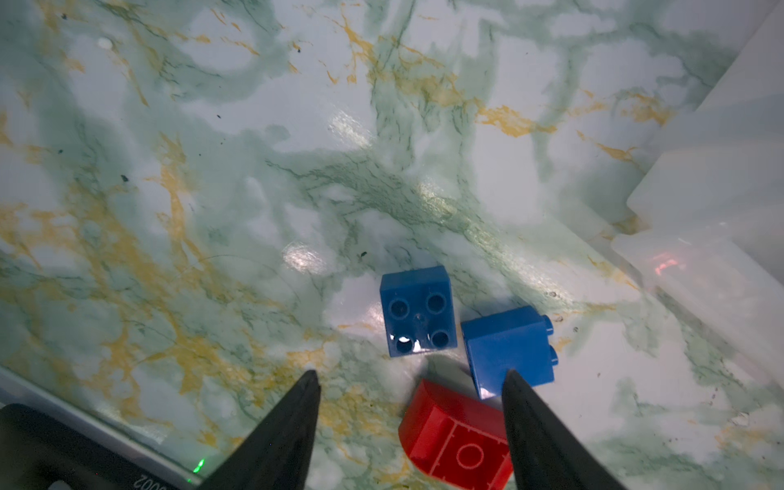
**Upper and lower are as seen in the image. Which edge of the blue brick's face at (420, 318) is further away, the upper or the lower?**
Lower.

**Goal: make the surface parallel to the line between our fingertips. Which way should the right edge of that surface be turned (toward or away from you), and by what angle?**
Turn it 2 degrees toward me.

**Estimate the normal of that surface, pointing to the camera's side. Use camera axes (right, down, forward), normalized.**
[0.00, 0.15, -0.99]

